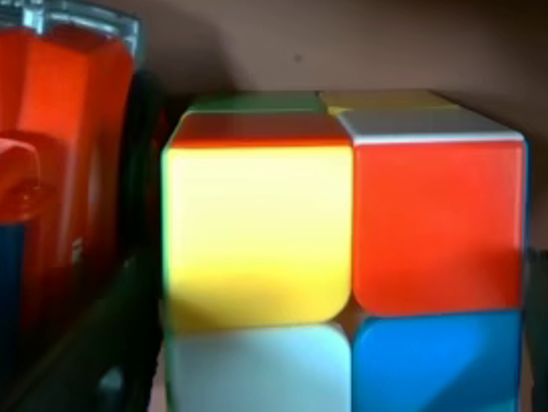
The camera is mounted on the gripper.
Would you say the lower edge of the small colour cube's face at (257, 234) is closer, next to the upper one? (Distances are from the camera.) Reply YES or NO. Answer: NO
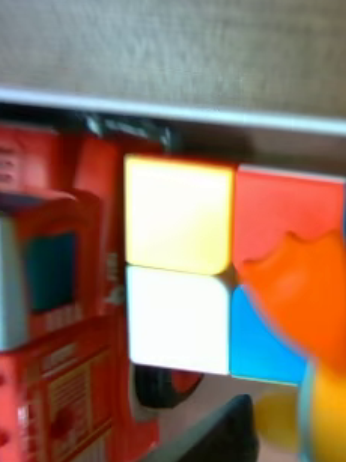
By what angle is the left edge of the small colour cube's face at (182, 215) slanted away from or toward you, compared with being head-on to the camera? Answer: away by 27 degrees
